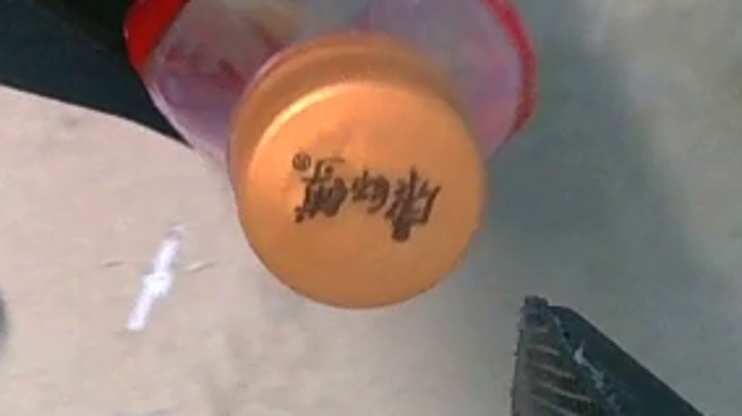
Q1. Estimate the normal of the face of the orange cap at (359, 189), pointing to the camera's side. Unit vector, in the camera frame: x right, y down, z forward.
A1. [0.12, 0.36, -0.93]

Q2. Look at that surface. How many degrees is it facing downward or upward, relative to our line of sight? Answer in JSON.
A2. {"direction": "down", "degrees": 20}

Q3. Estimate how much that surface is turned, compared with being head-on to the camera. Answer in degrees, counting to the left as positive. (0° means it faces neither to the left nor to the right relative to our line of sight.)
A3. -7

